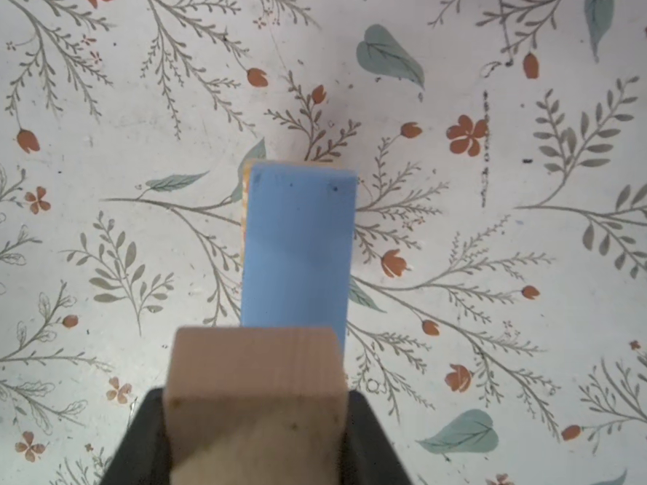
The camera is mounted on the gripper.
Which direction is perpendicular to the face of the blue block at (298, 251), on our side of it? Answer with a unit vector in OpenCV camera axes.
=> x=0.05, y=0.24, z=-0.97
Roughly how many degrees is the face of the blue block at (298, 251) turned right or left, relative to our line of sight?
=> 0°
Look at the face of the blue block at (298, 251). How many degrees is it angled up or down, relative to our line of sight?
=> down by 15°
